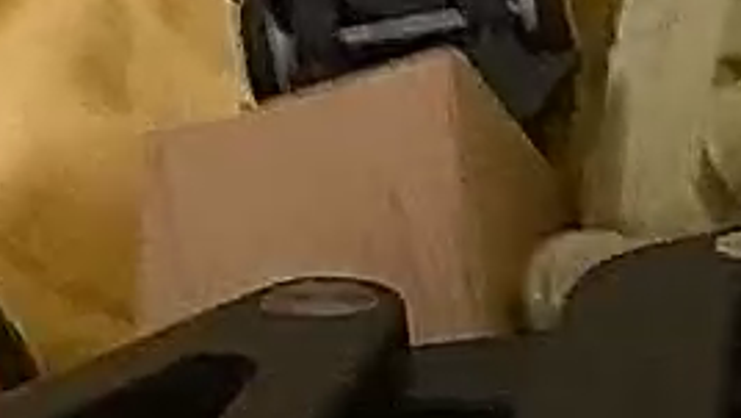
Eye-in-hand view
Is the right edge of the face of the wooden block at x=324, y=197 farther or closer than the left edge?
Closer

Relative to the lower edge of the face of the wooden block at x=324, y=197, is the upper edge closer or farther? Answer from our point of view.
Farther

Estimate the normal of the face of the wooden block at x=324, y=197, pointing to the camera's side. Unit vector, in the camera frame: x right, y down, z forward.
[-0.37, -0.40, -0.84]

